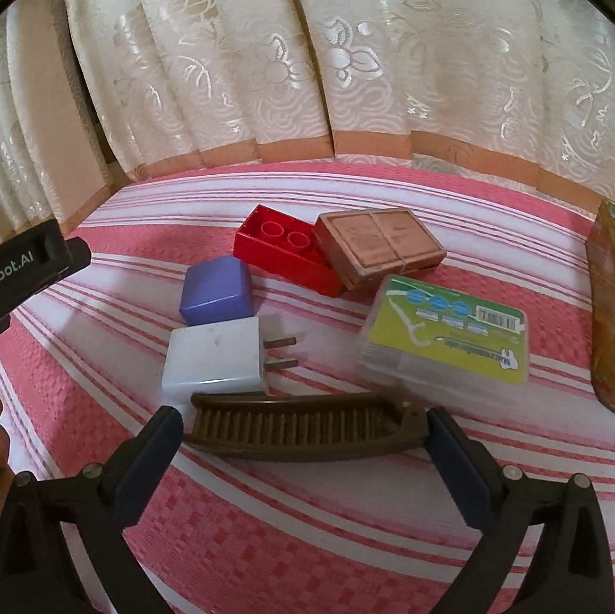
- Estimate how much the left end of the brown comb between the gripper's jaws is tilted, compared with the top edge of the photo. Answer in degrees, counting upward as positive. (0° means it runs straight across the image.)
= -1
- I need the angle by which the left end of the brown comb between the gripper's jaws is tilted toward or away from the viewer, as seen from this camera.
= 6 degrees away
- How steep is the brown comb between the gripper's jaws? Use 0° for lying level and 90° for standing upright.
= 2 degrees
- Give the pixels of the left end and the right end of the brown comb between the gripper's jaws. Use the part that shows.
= (185, 423) and (427, 421)
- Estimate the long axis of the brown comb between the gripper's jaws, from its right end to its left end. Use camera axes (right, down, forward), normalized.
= x=-1.00, y=0.05, z=0.08
